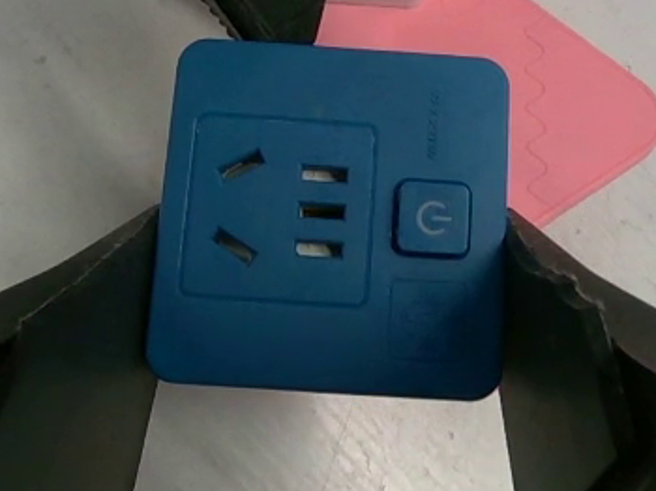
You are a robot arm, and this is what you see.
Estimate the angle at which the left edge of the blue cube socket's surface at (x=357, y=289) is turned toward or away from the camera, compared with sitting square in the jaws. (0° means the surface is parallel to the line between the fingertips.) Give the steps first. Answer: Normal (right, down, forward): x=-0.01, y=-0.14, z=-0.99
Line between the fingertips: x=1.00, y=0.01, z=-0.05
Result: Toward the camera by 2 degrees.
